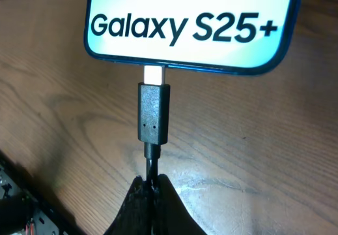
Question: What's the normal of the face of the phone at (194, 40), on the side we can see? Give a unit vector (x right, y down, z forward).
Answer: [-0.34, 0.08, -0.94]

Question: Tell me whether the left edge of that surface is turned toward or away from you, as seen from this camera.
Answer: Away from me.

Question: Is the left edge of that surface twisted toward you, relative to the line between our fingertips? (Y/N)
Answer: N

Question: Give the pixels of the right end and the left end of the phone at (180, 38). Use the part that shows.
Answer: (290, 41) and (84, 35)

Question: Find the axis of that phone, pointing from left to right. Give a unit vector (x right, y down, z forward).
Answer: [0.93, 0.18, -0.32]

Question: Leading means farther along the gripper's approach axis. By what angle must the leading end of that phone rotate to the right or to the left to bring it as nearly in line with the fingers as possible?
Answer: Turn it 63° to the right.

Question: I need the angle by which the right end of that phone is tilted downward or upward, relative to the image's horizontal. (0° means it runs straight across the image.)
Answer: 2° downward.

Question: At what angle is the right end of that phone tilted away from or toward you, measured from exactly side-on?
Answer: 22° toward me.

